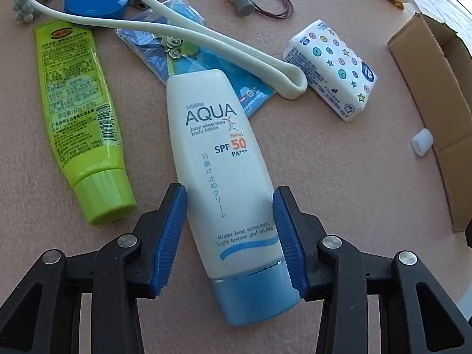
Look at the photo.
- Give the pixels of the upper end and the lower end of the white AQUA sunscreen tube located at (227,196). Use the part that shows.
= (194,70) and (264,320)
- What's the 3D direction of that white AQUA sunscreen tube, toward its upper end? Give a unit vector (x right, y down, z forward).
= (-0.27, -0.95, 0.18)
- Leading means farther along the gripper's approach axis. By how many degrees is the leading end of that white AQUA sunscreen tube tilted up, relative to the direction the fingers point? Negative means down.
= 51
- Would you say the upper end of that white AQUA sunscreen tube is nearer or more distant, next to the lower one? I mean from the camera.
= More distant.
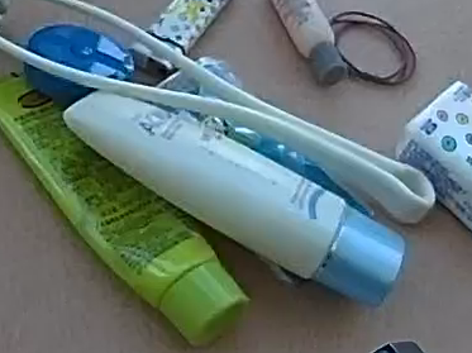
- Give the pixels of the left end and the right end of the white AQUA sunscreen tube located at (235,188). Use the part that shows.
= (73,97) and (395,280)
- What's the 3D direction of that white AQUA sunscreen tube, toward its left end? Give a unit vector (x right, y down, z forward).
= (-0.87, -0.49, 0.08)
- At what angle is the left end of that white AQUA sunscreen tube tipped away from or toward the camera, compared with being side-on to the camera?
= Away by 4°.
